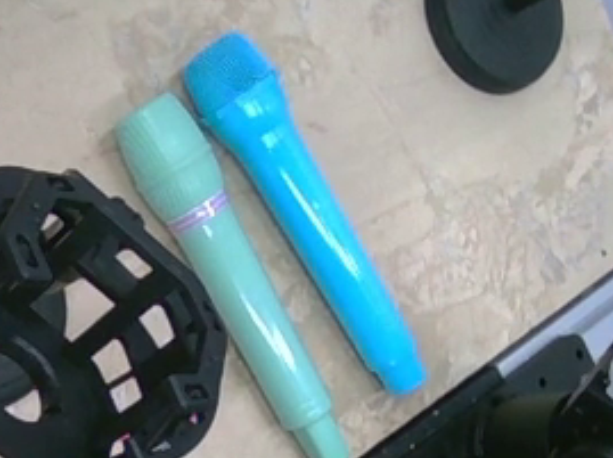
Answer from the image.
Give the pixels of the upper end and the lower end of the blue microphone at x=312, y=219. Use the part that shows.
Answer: x=207, y=47 and x=414, y=390
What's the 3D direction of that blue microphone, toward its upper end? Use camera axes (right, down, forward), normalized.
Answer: [-0.51, -0.83, -0.23]
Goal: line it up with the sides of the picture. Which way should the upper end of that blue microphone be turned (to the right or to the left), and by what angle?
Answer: turn it 31 degrees right
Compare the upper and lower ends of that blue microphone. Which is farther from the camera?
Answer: lower
